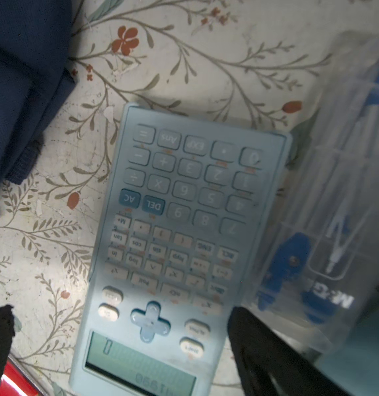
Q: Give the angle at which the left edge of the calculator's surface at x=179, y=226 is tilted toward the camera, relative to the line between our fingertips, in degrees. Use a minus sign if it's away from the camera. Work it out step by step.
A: Normal (right, down, forward): x=0.04, y=0.10, z=-0.99
Line between the fingertips: x=0.96, y=-0.01, z=0.29
Result: -14
